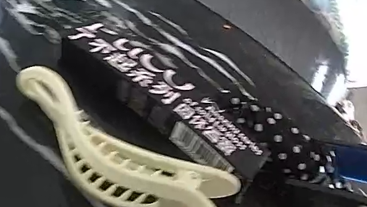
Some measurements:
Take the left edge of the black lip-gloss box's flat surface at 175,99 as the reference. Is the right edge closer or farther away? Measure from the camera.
Farther away

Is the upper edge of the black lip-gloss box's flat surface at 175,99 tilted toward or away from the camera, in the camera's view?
Away

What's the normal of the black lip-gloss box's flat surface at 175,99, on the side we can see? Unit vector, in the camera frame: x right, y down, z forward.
(0.34, -0.72, -0.61)

